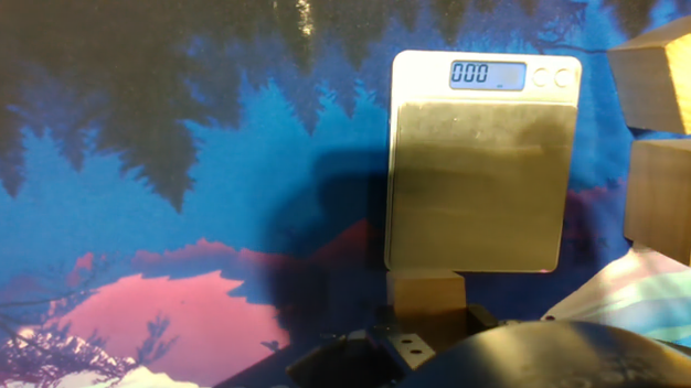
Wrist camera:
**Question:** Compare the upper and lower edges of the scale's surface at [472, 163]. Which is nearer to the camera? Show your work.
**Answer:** Normal (right, down, forward): [0.07, 0.21, -0.98]
Result: the upper edge

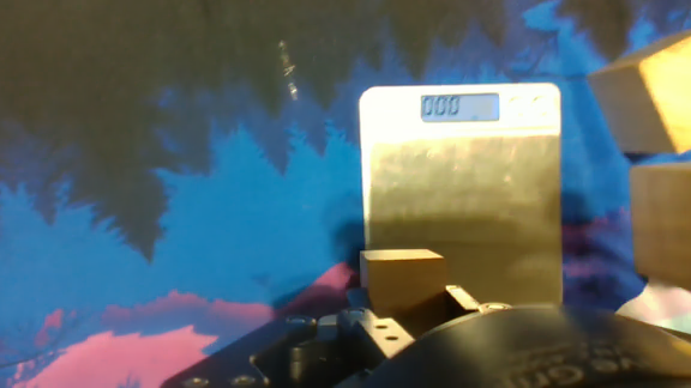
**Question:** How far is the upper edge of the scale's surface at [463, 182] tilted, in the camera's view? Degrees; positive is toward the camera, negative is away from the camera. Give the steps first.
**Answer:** Normal (right, down, forward): [0.06, 0.09, -0.99]
Result: 4

